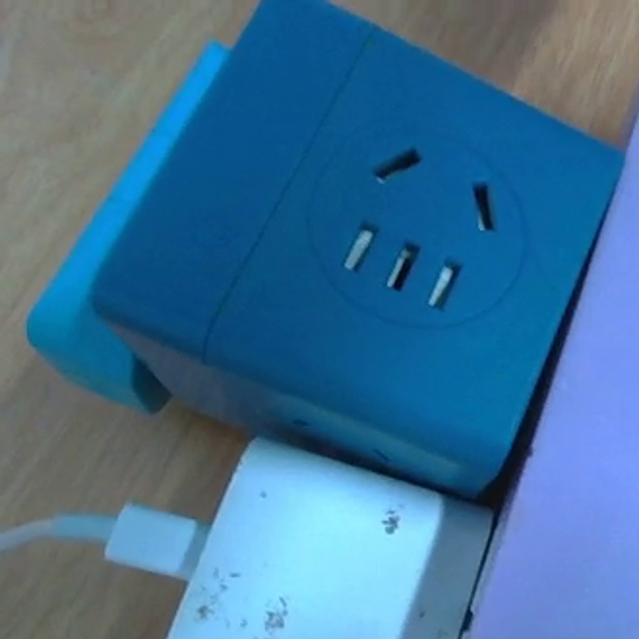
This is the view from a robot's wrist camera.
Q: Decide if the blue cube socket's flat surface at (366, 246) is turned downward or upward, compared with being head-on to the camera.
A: Up.
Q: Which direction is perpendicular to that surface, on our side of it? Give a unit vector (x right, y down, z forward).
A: x=-0.10, y=-0.32, z=-0.94
